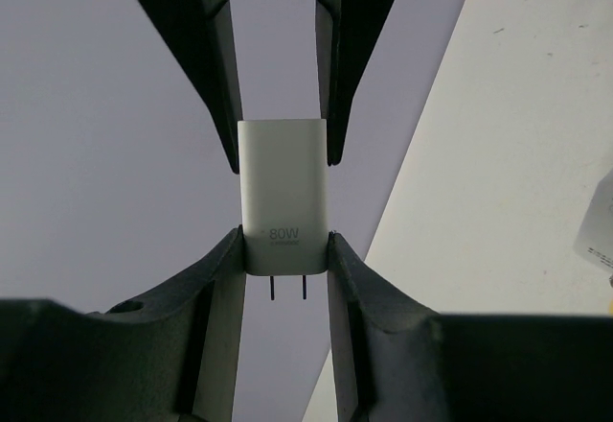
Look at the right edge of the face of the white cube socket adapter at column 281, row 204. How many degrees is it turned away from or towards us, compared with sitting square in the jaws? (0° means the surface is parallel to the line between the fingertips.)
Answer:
away by 2 degrees
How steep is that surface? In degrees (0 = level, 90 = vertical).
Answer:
87 degrees
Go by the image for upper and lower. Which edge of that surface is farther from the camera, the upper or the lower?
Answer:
lower
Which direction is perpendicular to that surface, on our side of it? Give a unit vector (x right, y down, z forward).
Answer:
(0.04, 0.18, -0.98)
